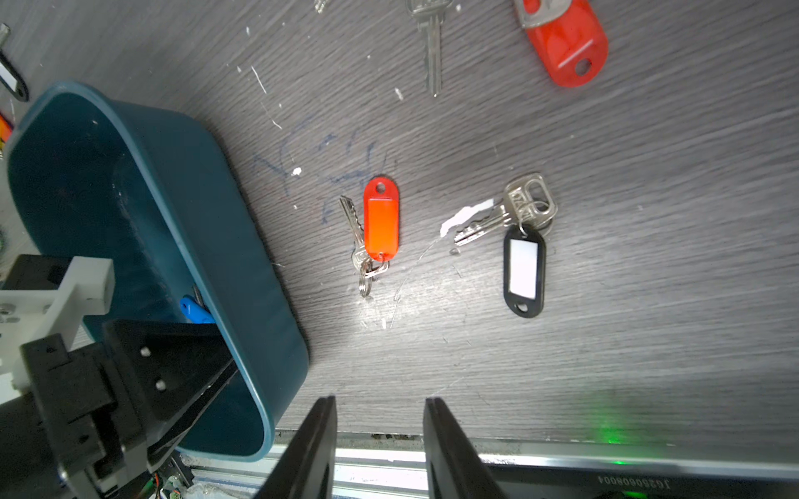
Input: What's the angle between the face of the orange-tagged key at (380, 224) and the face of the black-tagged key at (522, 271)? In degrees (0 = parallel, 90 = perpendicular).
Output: 23 degrees.
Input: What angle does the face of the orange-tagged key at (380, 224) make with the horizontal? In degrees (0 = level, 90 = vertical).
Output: 6 degrees.
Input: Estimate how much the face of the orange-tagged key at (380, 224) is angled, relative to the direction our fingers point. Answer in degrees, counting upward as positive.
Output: 9
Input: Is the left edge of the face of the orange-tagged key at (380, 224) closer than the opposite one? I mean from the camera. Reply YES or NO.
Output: NO
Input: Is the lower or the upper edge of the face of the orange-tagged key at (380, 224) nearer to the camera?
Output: The upper edge.
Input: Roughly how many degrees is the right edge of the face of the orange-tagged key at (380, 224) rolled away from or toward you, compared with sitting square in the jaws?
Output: Toward me by 16 degrees.
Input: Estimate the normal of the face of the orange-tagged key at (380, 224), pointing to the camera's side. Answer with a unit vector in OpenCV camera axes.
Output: [-0.25, 0.28, -0.93]
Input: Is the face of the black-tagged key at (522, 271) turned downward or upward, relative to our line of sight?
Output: Downward.
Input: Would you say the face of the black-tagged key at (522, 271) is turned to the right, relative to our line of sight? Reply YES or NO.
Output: NO
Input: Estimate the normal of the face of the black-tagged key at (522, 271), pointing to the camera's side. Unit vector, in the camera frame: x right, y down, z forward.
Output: [-0.60, 0.29, -0.75]
